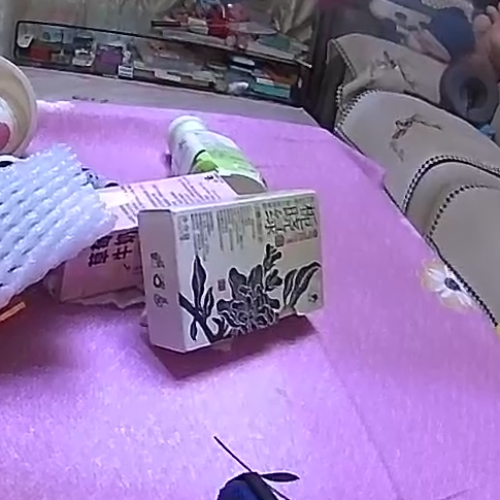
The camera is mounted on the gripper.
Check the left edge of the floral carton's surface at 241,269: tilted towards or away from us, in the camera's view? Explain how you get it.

Normal (right, down, forward): [0.71, 0.05, -0.70]
Result: towards us

